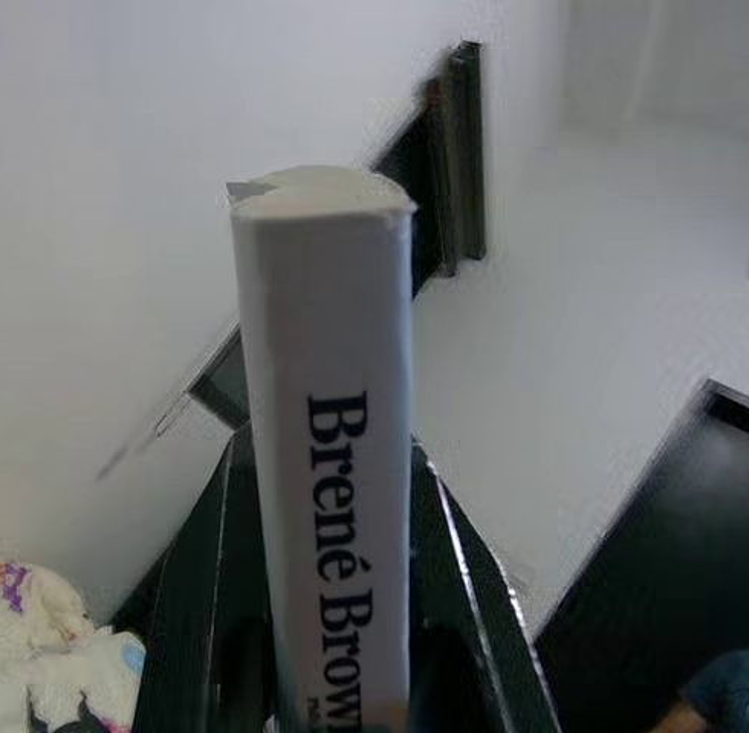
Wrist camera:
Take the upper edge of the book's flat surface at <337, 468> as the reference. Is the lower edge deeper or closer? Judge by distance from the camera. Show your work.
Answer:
Normal (right, down, forward): x=0.16, y=0.17, z=-0.97
Result: deeper
